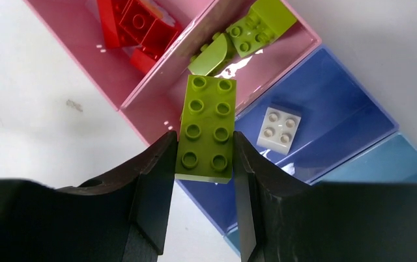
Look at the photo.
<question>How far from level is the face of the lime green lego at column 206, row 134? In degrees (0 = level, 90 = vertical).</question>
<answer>43 degrees</answer>
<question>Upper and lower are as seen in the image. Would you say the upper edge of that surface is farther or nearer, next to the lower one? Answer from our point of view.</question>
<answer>farther</answer>
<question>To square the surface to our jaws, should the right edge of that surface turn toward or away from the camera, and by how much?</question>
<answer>turn it toward the camera by 2 degrees</answer>
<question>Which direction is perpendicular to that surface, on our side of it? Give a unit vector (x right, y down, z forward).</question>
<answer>(0.02, -0.30, -0.95)</answer>
